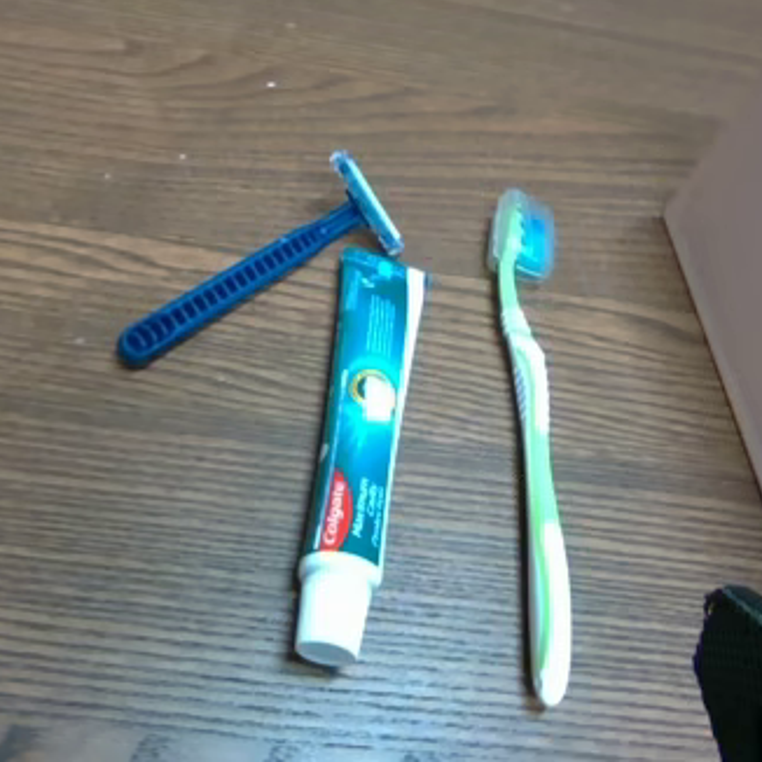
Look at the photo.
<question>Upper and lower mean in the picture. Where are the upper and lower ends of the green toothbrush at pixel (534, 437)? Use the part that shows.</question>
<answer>(510, 190) and (559, 705)</answer>
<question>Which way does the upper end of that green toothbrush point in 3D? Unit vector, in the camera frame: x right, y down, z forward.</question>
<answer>(0.04, -0.81, 0.58)</answer>
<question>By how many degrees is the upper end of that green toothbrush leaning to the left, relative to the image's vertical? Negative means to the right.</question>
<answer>5</answer>
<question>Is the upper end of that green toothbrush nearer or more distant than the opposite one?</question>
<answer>More distant.</answer>
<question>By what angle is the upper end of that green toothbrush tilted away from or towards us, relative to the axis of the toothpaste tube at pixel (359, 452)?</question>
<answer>Towards us by 4°.</answer>
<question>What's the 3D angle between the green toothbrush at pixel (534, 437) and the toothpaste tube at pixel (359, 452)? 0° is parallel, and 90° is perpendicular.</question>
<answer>5°.</answer>
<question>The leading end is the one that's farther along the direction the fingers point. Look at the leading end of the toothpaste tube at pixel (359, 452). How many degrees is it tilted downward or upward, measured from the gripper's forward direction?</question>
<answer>Upward by 22°.</answer>
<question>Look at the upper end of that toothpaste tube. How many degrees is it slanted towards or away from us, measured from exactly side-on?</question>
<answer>Away from us by 36°.</answer>
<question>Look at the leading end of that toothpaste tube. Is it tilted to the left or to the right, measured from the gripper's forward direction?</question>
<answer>To the right.</answer>
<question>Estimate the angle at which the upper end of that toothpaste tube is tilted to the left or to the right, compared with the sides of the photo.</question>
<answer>To the right by 9°.</answer>
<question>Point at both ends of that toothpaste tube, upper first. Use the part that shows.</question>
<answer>(389, 253) and (326, 665)</answer>
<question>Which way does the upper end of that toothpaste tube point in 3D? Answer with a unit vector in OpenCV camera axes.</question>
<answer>(0.11, -0.77, 0.63)</answer>
